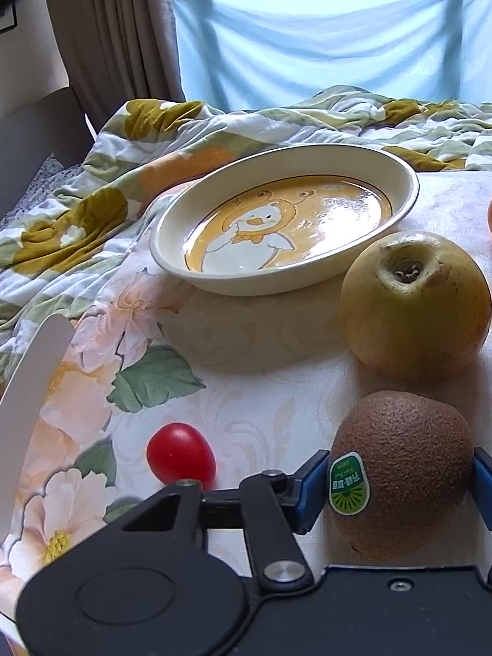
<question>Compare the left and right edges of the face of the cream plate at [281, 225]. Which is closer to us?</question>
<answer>right</answer>
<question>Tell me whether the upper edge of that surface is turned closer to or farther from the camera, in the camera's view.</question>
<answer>farther</answer>
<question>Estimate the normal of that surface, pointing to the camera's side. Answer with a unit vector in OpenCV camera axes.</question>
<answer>[-0.30, -0.67, -0.68]</answer>
